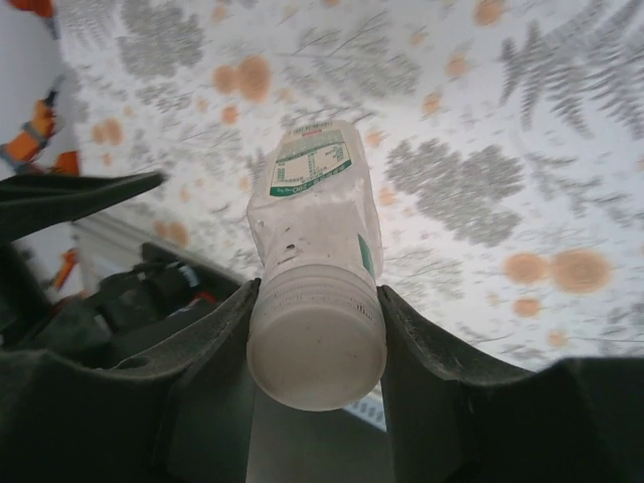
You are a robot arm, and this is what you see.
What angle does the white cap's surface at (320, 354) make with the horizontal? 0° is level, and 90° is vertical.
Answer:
31°
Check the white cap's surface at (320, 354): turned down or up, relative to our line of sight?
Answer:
down
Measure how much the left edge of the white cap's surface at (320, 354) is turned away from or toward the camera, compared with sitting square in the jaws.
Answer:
0°
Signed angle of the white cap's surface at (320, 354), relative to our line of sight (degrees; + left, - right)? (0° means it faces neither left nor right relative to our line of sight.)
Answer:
0
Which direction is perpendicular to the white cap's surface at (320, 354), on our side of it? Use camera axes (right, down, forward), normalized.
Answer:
[0.00, 0.37, -0.93]
